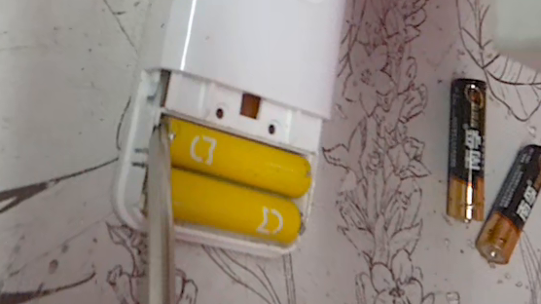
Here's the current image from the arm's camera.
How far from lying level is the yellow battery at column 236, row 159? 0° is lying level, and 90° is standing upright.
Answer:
7 degrees
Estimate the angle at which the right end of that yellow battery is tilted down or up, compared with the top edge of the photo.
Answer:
17 degrees down
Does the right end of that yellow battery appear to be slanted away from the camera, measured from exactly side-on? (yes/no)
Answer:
Yes
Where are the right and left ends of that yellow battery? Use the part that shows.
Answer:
column 311, row 182 and column 163, row 137
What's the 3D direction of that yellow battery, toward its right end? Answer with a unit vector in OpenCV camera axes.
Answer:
[0.82, 0.23, 0.53]
